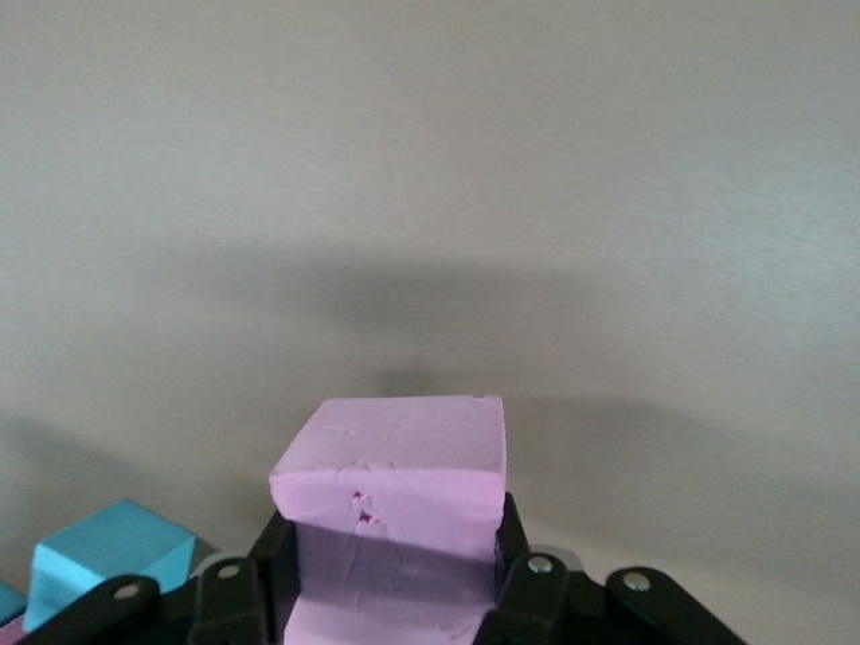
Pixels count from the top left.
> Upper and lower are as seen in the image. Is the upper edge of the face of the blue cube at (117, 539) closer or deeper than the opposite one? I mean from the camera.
deeper
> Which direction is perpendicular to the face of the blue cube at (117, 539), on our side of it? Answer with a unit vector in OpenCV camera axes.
[0.28, -0.94, -0.18]
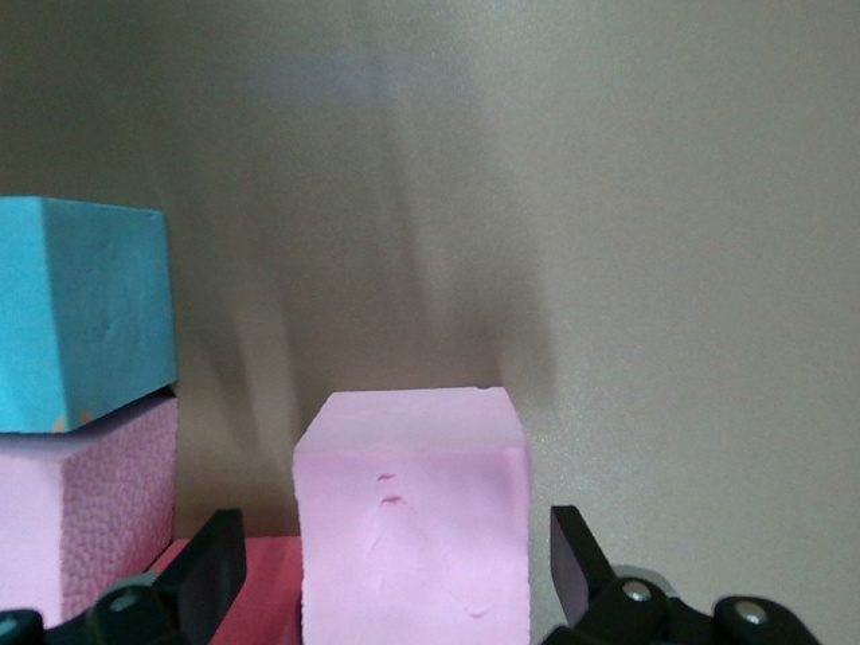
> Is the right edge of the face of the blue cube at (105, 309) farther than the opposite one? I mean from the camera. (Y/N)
Y
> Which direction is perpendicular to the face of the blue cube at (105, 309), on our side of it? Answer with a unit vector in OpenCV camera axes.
[1.00, -0.04, -0.04]
